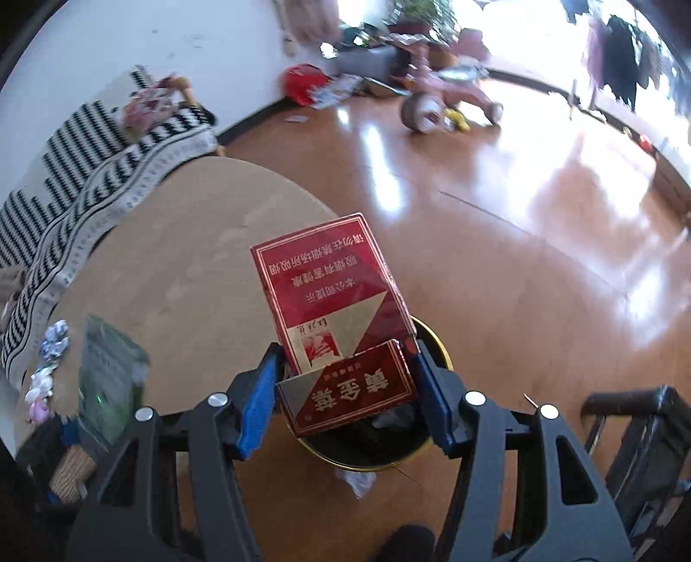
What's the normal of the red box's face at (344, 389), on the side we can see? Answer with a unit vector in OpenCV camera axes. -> x=0.02, y=-0.21, z=-0.98
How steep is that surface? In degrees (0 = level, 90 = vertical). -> 25°
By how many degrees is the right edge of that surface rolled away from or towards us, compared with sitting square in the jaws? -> Away by 1°
